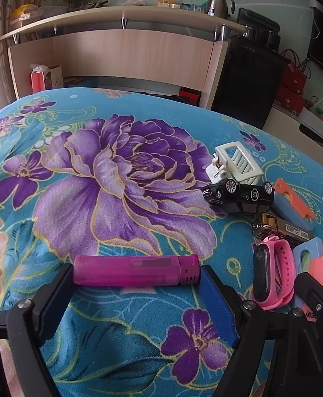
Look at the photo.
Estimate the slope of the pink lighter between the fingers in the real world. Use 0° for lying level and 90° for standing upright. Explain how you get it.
Ends: right column 199, row 268; left column 73, row 271
Axis, left to right (right, down, forward): [0.98, 0.01, 0.20]
Up: [0.20, -0.64, -0.74]
Result: 2 degrees
